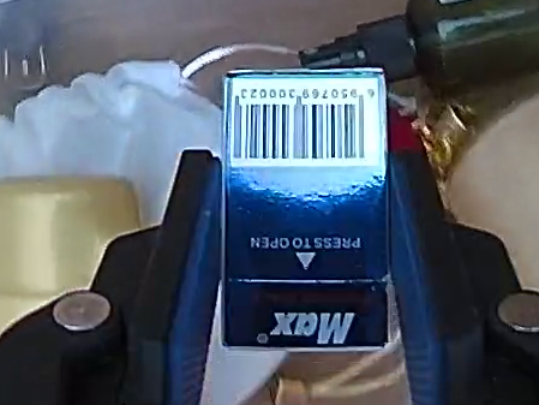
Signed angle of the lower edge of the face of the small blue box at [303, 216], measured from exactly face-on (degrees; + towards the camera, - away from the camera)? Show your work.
Normal (right, down, forward): x=-0.09, y=0.02, z=-1.00
Result: -2
